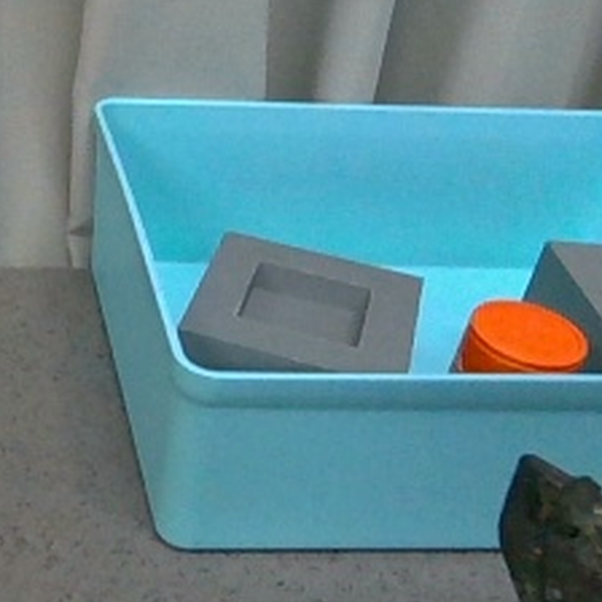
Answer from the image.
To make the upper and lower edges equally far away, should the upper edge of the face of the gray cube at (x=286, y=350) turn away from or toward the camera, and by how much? Turn it toward the camera by 56°
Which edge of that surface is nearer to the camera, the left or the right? The left edge
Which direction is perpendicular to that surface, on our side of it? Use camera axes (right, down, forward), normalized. (0.24, -0.83, -0.50)
